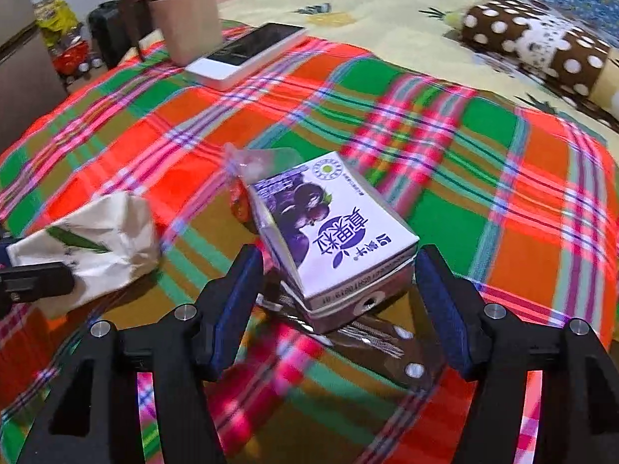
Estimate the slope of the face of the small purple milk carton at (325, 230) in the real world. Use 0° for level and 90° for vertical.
5 deg
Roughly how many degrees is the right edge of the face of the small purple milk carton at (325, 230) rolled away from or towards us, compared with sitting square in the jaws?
towards by 4 deg
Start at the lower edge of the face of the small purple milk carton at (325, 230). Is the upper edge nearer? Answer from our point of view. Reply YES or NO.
NO
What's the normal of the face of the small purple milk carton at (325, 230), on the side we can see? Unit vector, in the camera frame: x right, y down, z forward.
x=-0.13, y=-0.57, z=-0.81
